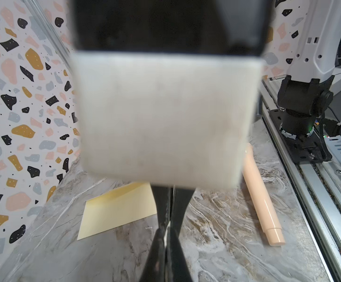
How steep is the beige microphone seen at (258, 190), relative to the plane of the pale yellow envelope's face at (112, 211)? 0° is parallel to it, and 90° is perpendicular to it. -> 2°
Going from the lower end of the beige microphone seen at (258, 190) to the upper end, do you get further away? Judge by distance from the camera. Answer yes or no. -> Yes
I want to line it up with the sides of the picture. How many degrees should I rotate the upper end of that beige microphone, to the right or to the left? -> Turn it 19° right
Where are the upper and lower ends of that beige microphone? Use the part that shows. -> (242, 145) and (277, 246)
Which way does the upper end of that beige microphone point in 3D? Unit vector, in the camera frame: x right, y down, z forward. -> x=0.05, y=-0.69, z=0.73
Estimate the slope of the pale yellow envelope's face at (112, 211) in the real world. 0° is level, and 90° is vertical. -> 0°
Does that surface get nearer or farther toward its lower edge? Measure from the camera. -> Nearer
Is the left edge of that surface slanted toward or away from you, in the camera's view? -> Away
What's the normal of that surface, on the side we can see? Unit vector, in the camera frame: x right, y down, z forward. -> x=-0.27, y=-0.73, z=-0.63
